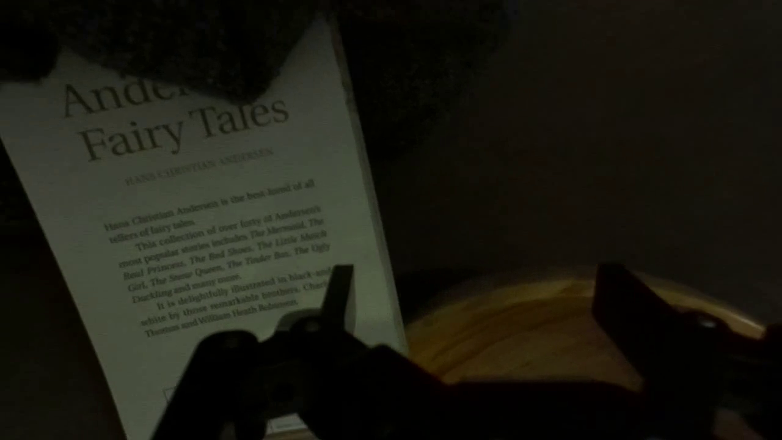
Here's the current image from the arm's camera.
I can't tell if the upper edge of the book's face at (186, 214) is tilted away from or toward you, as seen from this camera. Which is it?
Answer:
Toward
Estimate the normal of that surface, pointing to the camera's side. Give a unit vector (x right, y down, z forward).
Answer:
[0.07, 0.31, -0.95]
